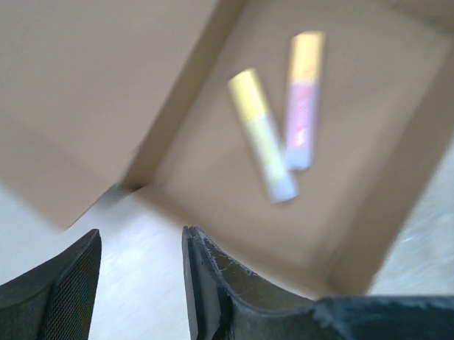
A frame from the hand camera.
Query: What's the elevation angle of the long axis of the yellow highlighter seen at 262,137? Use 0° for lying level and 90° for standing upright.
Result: 2°.
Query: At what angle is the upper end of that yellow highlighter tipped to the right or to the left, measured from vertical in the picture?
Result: Left by 20°.
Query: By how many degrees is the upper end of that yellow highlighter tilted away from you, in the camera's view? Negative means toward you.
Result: 4
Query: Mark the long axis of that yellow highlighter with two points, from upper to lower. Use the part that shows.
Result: 239,73 and 286,200
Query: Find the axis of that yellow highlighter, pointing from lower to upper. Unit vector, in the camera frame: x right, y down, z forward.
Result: (-0.34, -0.94, 0.01)
